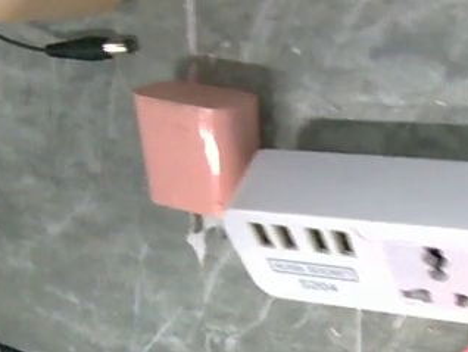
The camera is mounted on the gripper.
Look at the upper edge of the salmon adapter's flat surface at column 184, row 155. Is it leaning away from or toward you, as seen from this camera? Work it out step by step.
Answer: Normal (right, down, forward): (-0.55, 0.32, -0.77)
Result: toward me
